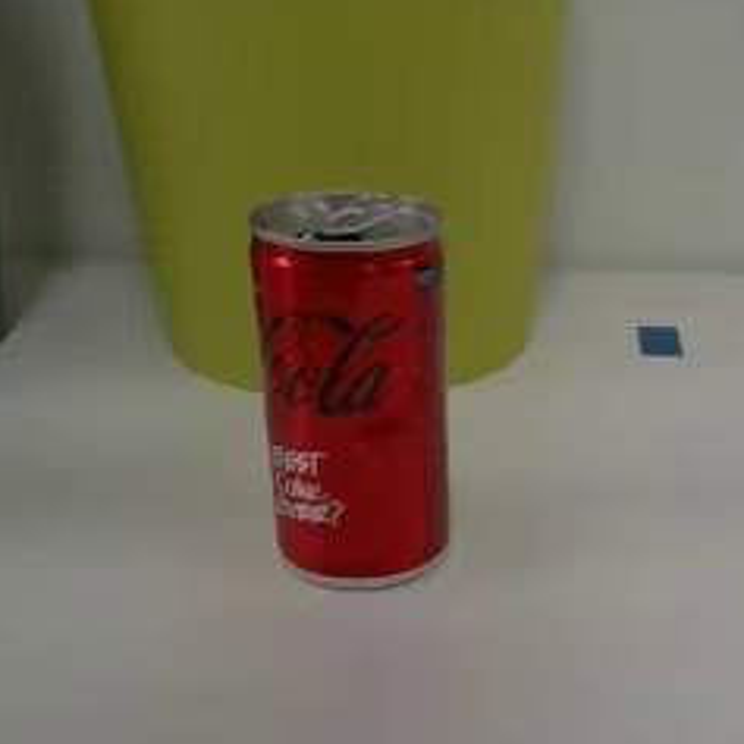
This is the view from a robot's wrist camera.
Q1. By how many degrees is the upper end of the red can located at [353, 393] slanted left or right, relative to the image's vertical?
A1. 2° left

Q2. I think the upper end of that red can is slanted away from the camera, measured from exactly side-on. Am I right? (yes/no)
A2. no

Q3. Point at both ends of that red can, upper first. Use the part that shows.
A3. [345, 196] and [361, 584]

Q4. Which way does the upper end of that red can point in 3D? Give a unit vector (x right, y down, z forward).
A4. [-0.02, -0.92, -0.40]

